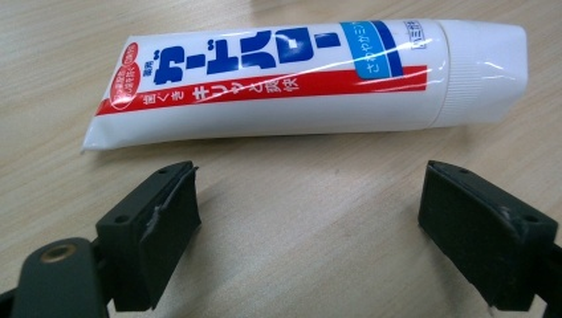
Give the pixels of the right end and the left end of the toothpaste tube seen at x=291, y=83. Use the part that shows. x=527, y=68 and x=71, y=99
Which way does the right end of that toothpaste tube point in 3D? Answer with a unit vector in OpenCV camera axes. (0.99, -0.04, -0.11)
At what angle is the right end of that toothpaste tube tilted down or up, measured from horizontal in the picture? up by 4°
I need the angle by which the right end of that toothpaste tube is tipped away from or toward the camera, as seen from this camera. toward by 6°
